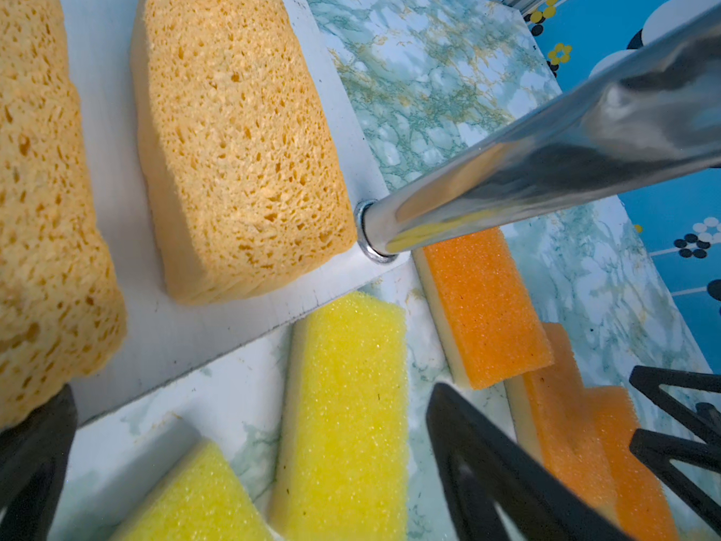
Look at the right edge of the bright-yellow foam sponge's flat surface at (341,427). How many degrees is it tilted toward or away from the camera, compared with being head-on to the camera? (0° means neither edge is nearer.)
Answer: away by 39 deg
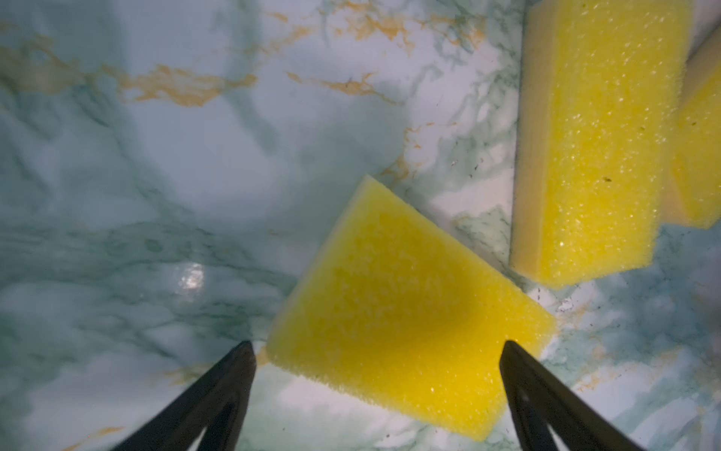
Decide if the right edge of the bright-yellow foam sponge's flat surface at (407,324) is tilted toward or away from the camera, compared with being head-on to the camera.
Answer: away
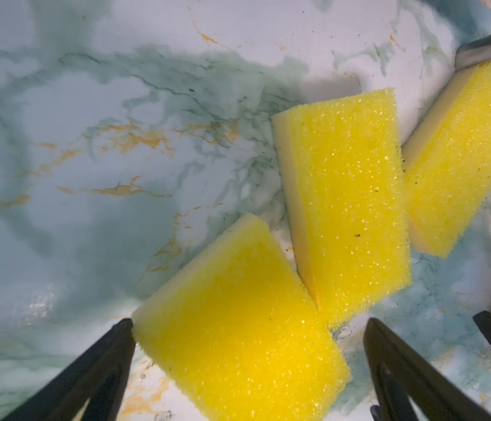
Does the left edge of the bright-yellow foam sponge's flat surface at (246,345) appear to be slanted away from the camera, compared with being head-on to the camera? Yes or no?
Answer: no
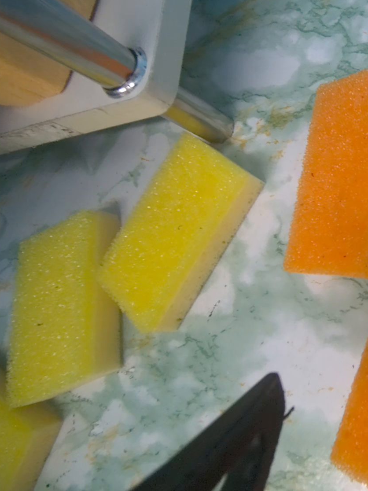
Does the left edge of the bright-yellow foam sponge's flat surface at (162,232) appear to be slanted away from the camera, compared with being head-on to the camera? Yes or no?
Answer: yes
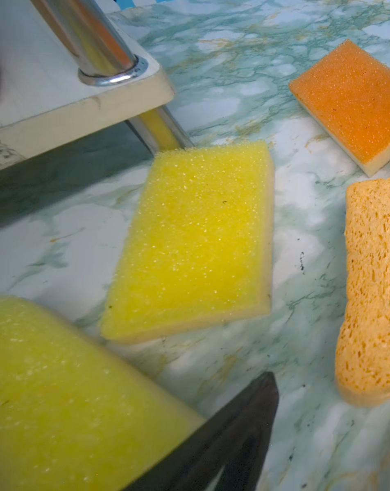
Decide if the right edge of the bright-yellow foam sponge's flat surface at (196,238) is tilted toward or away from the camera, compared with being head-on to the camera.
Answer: toward
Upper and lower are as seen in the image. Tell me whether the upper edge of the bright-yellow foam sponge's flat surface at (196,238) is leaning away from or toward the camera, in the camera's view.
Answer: away
